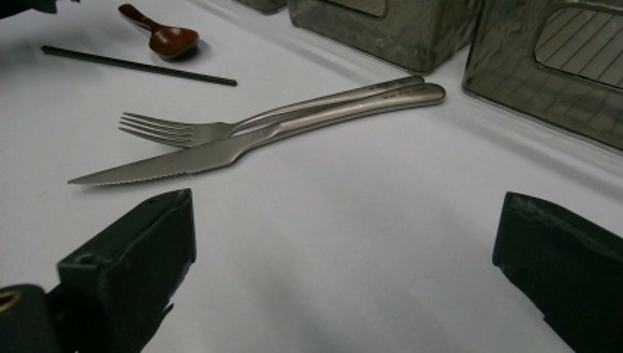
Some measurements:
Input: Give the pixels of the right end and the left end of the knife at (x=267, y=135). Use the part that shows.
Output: (x=443, y=84) and (x=74, y=193)
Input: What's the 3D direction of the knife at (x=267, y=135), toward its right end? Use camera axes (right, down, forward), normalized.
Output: [0.95, -0.30, 0.09]
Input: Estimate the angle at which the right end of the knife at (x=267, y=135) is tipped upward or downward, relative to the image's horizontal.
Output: 17° up.
